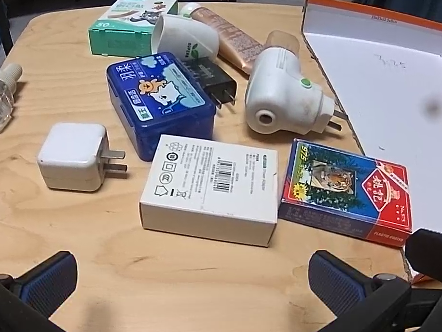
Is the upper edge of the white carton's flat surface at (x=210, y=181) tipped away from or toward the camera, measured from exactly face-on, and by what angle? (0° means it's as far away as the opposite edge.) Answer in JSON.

{"direction": "away", "degrees": 39}

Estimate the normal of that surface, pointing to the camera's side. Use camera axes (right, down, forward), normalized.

x=0.06, y=-0.66, z=-0.75

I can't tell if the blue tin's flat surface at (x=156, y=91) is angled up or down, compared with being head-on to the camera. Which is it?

up

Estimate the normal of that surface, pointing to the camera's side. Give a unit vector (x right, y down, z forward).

x=0.04, y=-0.66, z=-0.75

